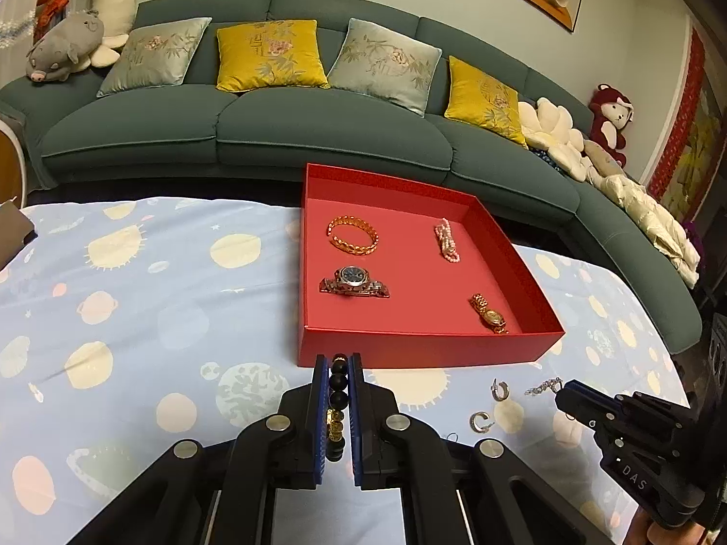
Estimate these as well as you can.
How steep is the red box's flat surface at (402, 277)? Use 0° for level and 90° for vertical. 0 deg
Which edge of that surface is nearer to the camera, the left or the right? left
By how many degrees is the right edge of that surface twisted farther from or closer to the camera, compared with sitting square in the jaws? 11 deg farther
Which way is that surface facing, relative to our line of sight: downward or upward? up
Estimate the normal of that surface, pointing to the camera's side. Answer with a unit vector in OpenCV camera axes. [0.25, -0.71, -0.66]
